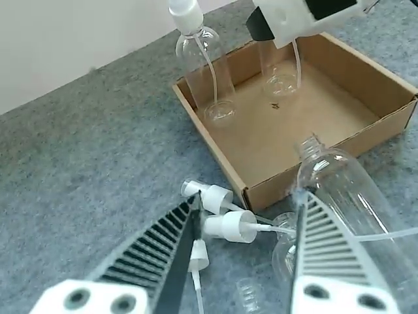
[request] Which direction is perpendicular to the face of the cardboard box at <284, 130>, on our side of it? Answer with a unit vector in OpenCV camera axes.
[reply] [-0.27, -0.57, -0.77]
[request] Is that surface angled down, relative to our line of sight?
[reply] no
